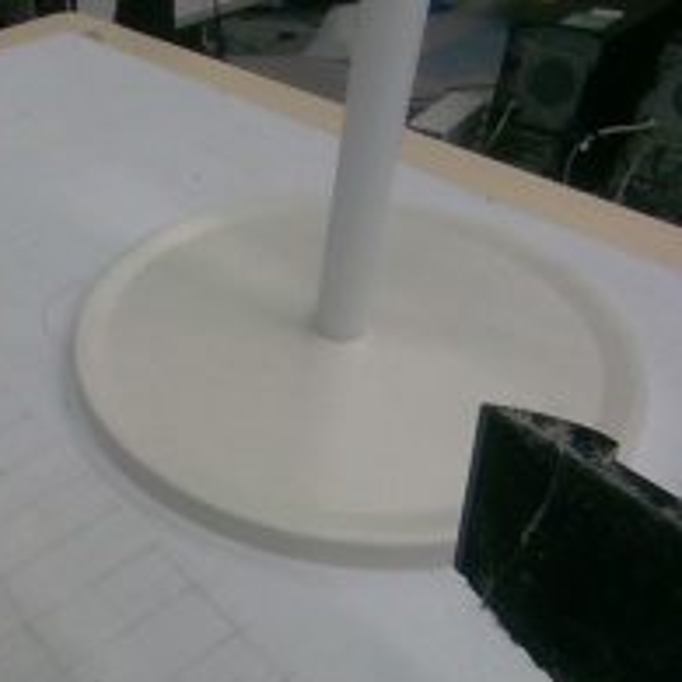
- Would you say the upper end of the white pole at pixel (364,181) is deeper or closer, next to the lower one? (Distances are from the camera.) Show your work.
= Ends: upper (393,1); lower (338,340)
Axis, lower to upper (right, down, forward): x=0.11, y=-0.79, z=-0.60
Result: closer
